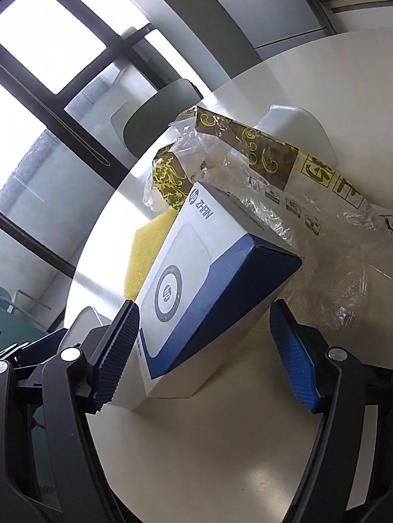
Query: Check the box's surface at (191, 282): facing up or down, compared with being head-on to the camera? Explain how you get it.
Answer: Normal (right, down, forward): [-0.81, -0.21, -0.54]
Result: up
